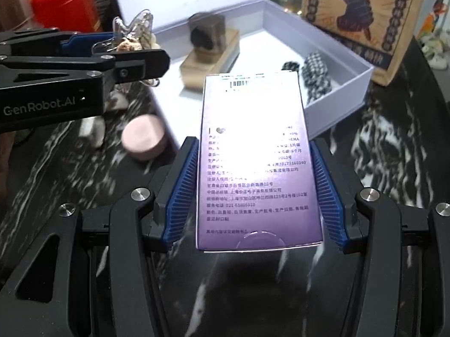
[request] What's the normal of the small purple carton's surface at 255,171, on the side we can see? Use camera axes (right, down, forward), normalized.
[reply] (-0.10, -0.36, -0.93)
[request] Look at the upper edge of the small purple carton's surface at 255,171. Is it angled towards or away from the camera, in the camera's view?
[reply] away from the camera
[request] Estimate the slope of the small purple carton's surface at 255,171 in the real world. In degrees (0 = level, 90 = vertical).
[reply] 9°
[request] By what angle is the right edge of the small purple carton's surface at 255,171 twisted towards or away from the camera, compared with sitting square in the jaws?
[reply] 0°
